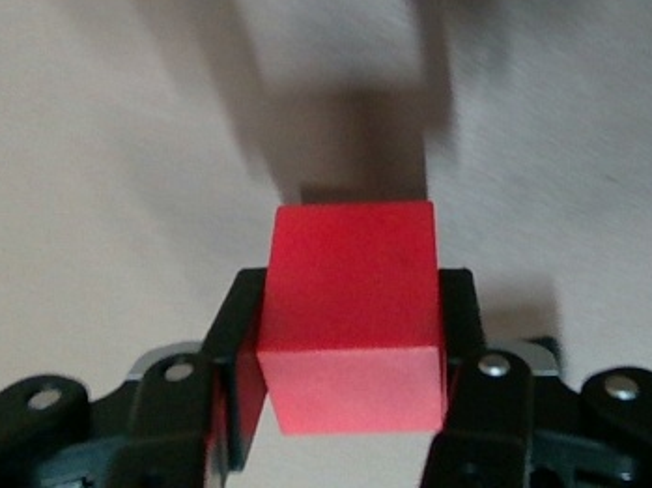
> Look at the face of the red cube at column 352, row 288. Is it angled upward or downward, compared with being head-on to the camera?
Upward.
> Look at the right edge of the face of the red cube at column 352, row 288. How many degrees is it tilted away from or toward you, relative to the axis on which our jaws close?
1° toward me.
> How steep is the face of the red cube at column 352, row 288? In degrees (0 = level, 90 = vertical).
87°.
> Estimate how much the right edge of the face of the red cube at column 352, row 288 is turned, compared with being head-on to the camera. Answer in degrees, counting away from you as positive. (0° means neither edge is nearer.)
-5
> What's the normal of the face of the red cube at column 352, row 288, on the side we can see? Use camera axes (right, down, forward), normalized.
x=-0.10, y=-0.62, z=-0.78
